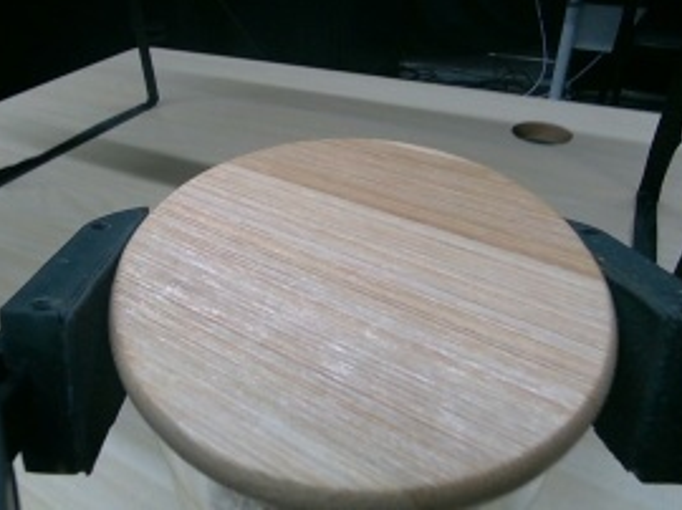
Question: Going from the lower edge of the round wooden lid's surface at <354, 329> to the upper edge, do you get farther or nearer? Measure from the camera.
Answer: farther

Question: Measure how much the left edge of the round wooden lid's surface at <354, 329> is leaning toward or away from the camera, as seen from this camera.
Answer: 3 degrees toward

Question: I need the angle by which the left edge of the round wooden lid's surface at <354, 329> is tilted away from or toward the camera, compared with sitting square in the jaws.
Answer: 3 degrees away

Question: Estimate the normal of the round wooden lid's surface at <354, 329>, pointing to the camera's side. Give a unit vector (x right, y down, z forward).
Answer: (0.02, -0.72, -0.70)

